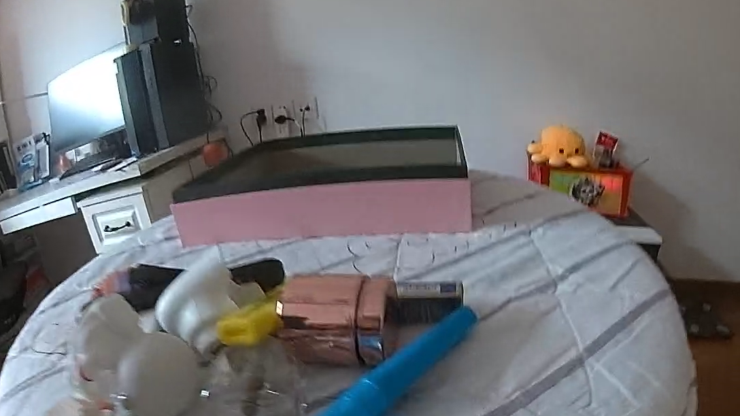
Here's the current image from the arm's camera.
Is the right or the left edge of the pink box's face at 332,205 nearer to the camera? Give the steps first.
Normal (right, down, forward): x=-0.15, y=0.29, z=-0.94
Result: Right.
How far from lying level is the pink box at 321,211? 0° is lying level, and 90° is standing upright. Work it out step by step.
Ends: right 471,204; left 173,228
Axis, left to right (right, down, forward): x=0.98, y=-0.06, z=-0.17
Up: x=-0.10, y=-0.95, z=-0.31
Result: 1°.
